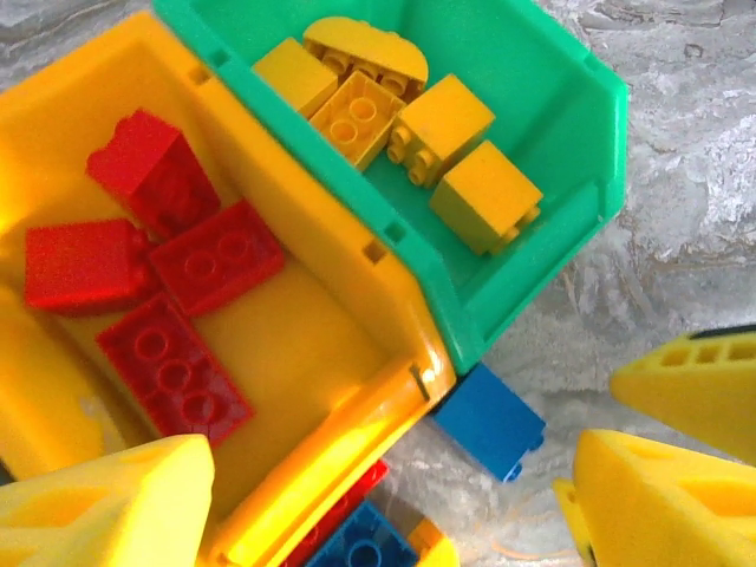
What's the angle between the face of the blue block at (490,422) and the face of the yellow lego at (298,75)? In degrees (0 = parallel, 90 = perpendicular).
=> 0°
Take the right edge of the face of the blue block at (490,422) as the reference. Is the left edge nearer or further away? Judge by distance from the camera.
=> nearer
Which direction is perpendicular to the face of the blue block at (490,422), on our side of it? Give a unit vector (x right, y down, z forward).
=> (0.12, -0.24, -0.96)
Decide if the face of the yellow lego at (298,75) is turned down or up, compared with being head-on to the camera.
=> up
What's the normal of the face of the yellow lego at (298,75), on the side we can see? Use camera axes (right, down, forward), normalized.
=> (0.13, -0.24, -0.96)
